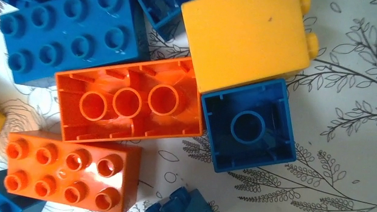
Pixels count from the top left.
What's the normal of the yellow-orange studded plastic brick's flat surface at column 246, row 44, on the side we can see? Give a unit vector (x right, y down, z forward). x=-0.16, y=-0.03, z=-0.99
